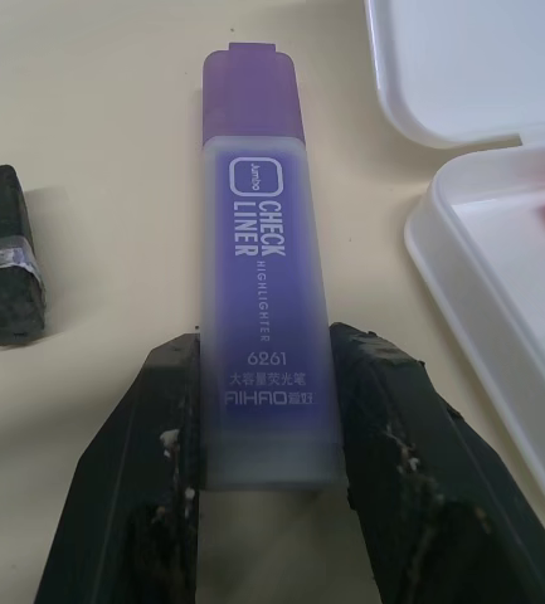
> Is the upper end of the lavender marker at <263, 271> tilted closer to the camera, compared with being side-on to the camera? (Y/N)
N
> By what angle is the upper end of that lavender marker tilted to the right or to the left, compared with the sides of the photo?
3 degrees left
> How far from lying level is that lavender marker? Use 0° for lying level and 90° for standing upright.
1 degree
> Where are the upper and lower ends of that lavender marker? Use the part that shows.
<253, 42> and <272, 488>
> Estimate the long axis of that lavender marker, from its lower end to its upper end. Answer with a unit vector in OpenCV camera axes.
[-0.05, -0.85, 0.52]
